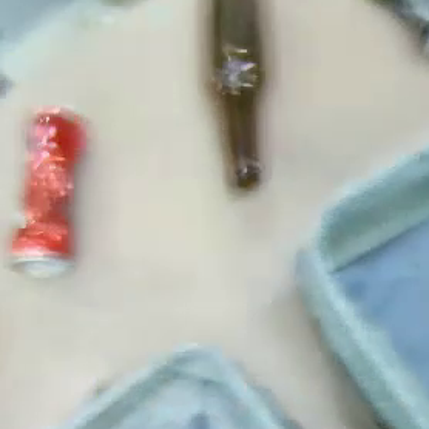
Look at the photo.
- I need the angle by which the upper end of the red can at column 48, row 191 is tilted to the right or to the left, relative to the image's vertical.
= to the right by 8°
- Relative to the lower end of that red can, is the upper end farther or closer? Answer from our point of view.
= farther
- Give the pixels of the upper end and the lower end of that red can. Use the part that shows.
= column 62, row 108 and column 40, row 275
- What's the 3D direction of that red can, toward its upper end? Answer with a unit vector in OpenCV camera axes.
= (-0.02, -0.91, 0.42)
